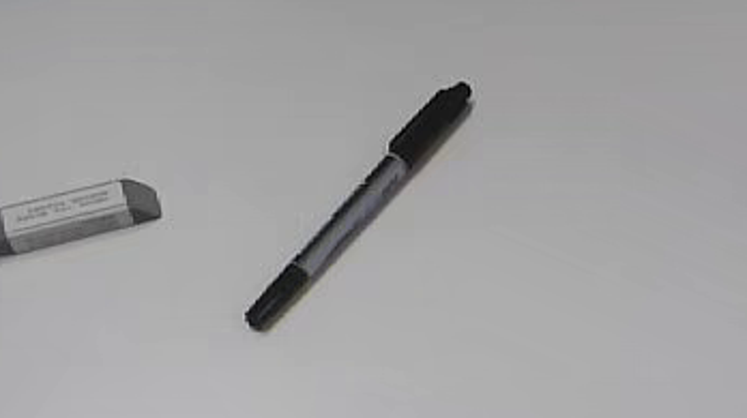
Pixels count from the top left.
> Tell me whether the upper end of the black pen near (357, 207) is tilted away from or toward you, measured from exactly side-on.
Away.
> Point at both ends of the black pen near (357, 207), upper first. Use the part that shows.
(465, 83) and (252, 327)
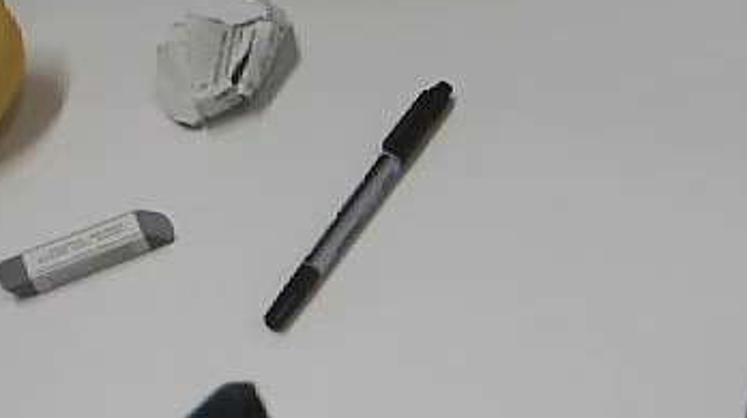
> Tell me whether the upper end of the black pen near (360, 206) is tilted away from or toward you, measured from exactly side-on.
Away.
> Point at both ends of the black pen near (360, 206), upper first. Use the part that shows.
(446, 85) and (272, 329)
